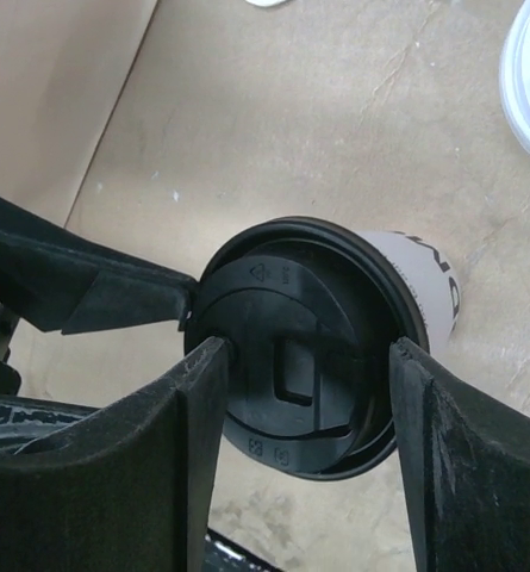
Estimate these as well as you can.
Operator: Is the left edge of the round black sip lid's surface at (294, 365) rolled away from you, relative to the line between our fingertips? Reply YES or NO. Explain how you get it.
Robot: Normal (right, down, forward): (-0.58, 0.18, -0.80)
Line between the fingertips: (1.00, 0.00, -0.09)
Result: YES
